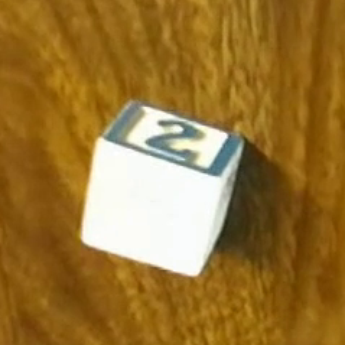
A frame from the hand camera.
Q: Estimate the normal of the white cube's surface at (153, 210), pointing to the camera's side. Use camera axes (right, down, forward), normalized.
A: [-0.26, 0.39, -0.88]
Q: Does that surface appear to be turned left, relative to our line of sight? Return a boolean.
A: True
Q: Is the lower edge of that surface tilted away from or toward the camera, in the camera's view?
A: Away
